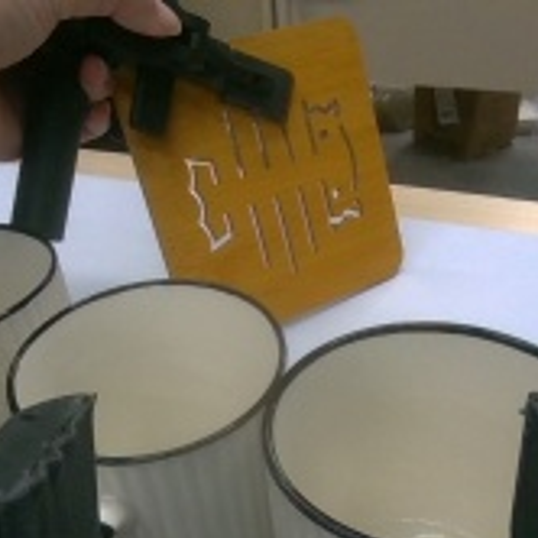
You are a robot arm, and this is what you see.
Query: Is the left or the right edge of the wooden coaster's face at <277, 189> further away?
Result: the right edge
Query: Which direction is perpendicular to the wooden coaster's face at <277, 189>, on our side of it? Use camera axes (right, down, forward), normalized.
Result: x=0.49, y=0.04, z=-0.87
